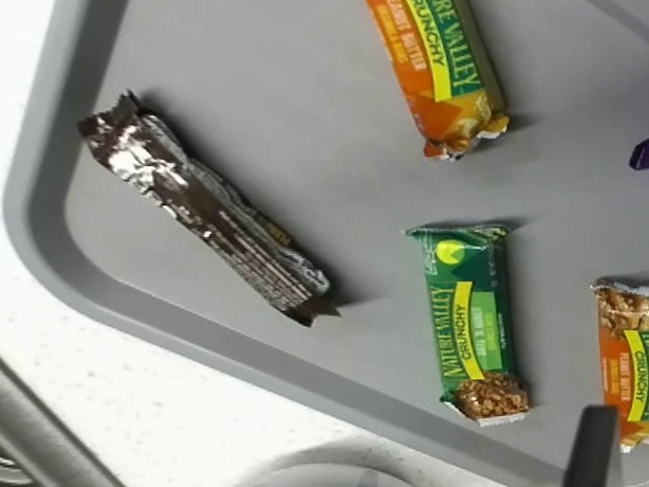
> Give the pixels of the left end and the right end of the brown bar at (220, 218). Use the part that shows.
(95, 111) and (326, 309)
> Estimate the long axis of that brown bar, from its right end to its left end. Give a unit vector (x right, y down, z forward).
(-0.70, -0.70, -0.16)
